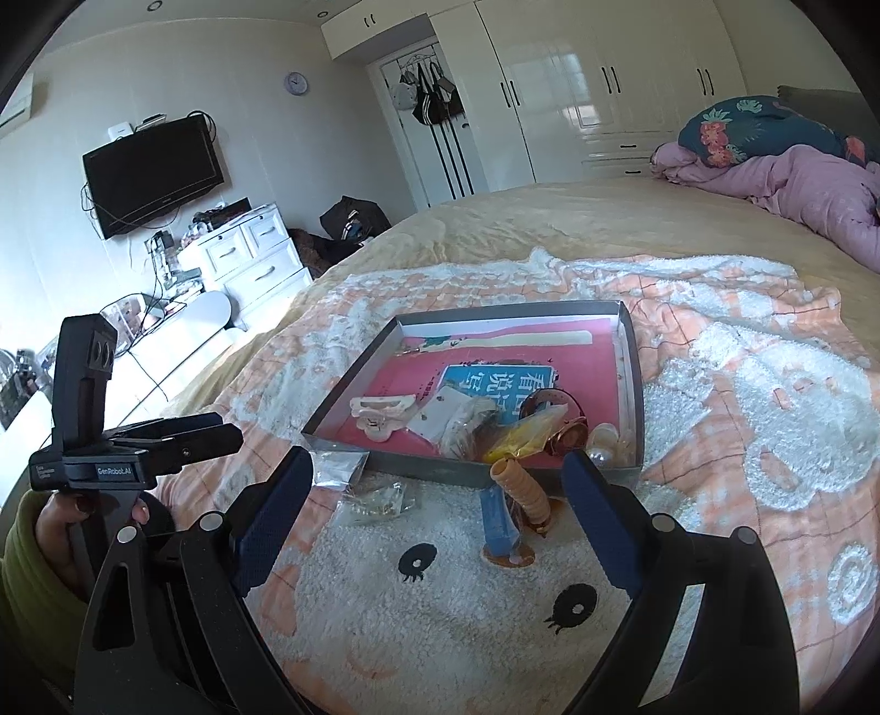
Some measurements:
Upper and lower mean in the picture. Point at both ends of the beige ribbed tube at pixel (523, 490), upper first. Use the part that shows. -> (497, 460) and (549, 520)
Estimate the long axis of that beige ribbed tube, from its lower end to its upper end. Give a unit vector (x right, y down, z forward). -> x=-0.59, y=-0.74, z=-0.33
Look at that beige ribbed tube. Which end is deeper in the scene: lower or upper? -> lower
